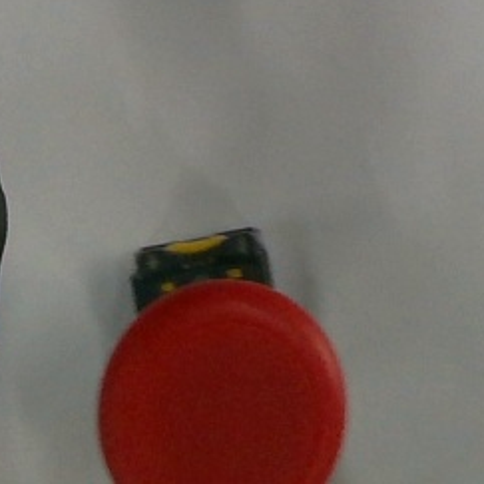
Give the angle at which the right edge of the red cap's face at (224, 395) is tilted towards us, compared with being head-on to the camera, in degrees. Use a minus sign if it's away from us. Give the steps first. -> Normal (right, down, forward): [0.05, 0.13, -0.99]
Result: -2
